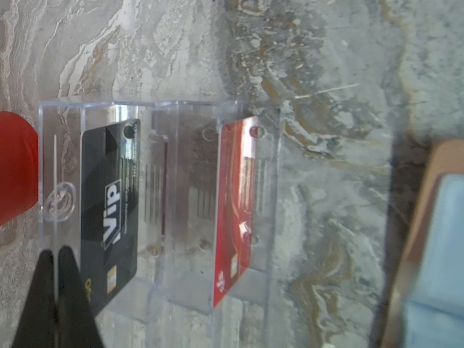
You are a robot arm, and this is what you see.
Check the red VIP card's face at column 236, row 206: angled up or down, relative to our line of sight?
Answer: Down.
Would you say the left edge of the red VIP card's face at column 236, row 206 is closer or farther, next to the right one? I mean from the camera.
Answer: Closer.
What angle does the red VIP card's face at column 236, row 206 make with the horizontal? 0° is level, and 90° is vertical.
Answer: 73°.
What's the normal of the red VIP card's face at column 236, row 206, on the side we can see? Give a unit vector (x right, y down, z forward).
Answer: x=0.94, y=0.17, z=-0.28
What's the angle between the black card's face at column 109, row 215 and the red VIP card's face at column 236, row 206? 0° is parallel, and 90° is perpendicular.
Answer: 6°.
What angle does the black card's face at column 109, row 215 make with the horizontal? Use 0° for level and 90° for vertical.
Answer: 79°.
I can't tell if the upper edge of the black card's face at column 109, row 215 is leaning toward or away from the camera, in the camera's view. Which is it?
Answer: Toward.
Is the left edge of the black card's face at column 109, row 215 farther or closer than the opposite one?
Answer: Closer.
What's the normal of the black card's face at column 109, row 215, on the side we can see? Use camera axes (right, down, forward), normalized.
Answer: x=0.97, y=0.16, z=-0.18
